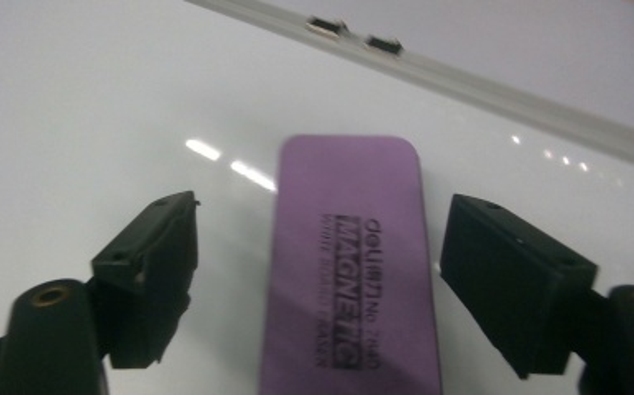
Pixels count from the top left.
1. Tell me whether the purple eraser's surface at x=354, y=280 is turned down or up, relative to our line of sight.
Up
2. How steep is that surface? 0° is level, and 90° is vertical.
1°
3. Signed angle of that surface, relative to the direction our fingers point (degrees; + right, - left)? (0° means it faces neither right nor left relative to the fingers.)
-6
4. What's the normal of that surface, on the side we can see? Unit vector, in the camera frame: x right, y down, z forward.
[0.01, -0.41, -0.91]
